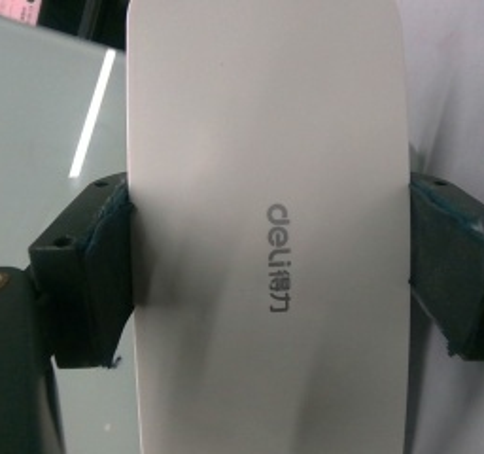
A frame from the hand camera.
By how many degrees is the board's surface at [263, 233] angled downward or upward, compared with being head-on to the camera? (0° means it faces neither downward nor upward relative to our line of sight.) down by 7 degrees
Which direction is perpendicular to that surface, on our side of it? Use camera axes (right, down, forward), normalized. x=0.02, y=0.10, z=-0.99
